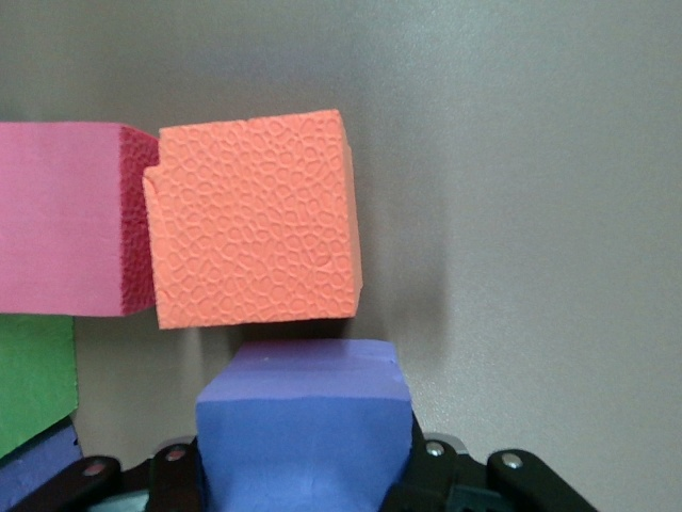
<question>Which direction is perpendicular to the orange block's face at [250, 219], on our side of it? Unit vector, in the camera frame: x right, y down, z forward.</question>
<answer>x=-0.07, y=0.05, z=-1.00</answer>
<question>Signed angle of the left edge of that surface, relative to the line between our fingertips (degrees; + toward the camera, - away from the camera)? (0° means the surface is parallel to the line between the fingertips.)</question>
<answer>-4</answer>
